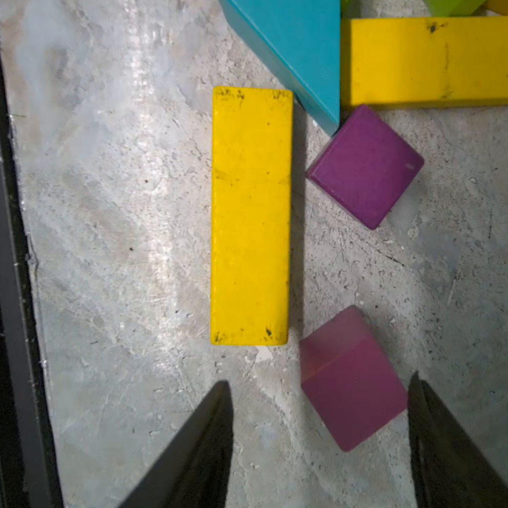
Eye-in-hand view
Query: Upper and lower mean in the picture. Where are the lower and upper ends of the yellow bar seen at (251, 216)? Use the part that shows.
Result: (251, 346) and (252, 88)
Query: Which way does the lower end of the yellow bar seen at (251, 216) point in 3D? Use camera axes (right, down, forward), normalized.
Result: [0.01, 0.98, 0.21]
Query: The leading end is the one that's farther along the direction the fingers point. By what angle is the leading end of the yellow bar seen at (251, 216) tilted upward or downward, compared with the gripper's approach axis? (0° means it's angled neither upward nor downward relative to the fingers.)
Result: 68 degrees up
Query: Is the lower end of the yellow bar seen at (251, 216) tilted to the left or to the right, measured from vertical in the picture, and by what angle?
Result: 0 degrees
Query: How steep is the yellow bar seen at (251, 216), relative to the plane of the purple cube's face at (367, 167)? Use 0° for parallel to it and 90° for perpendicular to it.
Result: 3 degrees
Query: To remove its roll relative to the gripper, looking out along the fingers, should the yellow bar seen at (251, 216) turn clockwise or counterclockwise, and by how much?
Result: turn it 1 degree CCW
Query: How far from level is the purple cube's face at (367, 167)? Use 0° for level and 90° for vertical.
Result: 3 degrees
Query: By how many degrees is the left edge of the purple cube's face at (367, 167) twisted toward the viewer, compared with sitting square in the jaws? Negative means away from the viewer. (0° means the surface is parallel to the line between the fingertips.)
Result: 6
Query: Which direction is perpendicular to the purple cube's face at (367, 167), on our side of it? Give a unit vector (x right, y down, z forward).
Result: [-0.07, 0.16, -0.98]
